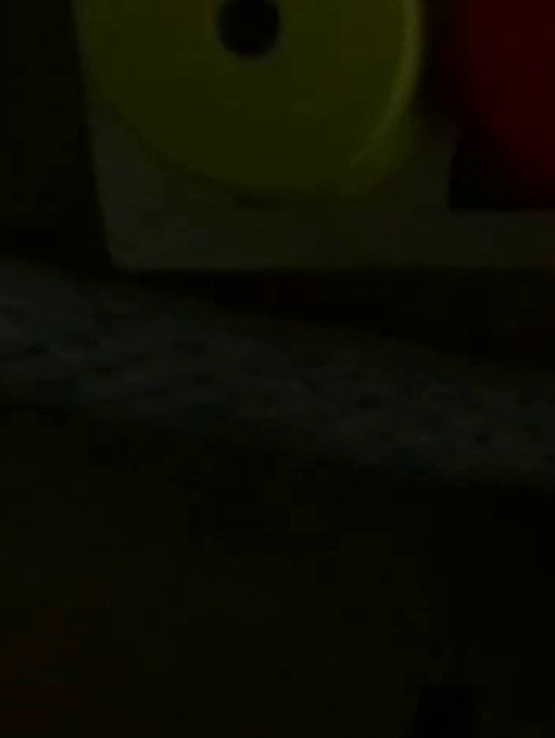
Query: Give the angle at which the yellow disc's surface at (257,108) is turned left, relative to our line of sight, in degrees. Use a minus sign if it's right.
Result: 13
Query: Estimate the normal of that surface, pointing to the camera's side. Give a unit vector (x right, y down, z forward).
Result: [-0.21, 0.16, -0.96]
